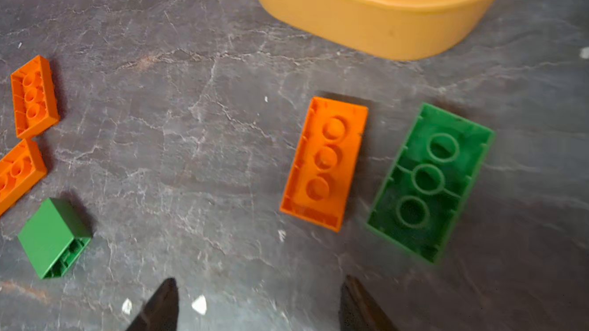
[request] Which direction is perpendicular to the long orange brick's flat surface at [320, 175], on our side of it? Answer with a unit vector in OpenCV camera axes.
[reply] [-0.20, -0.25, -0.95]
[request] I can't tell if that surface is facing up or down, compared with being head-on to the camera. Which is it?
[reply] up
